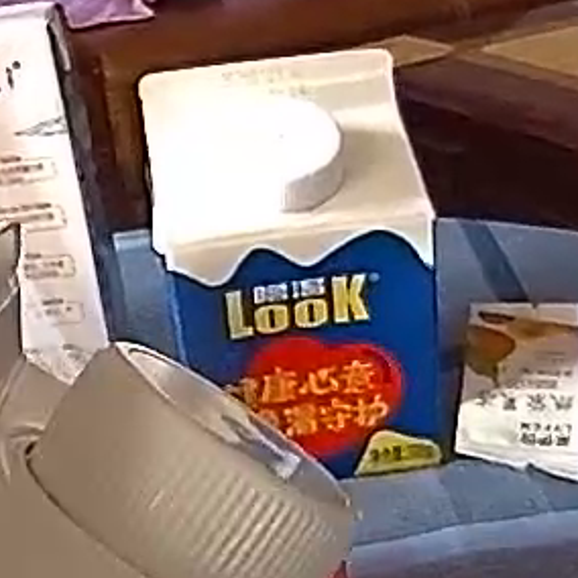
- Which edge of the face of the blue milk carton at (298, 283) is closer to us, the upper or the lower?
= the upper edge
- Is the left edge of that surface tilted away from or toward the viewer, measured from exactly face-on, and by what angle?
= 11 deg toward the viewer
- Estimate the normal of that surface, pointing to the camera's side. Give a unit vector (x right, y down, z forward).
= x=0.17, y=0.37, z=-0.91
